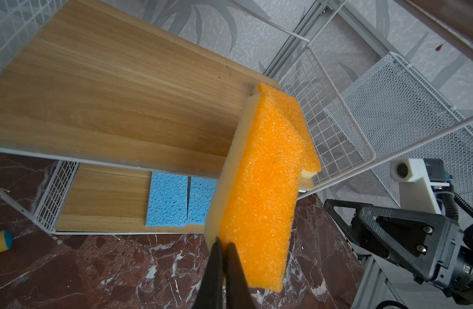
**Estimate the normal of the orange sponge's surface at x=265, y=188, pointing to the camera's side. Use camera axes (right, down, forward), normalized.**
[0.64, -0.15, -0.75]

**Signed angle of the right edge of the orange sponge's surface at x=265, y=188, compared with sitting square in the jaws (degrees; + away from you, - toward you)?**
36

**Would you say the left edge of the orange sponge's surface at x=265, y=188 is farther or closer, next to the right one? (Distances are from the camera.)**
closer

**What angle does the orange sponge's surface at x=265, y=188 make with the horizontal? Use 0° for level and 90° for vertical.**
23 degrees

